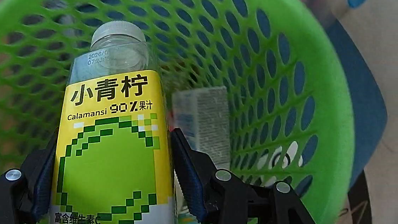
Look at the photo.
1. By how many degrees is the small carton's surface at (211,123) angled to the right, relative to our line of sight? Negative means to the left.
28
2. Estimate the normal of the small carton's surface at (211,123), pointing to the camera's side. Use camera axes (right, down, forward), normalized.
x=0.42, y=-0.03, z=-0.91
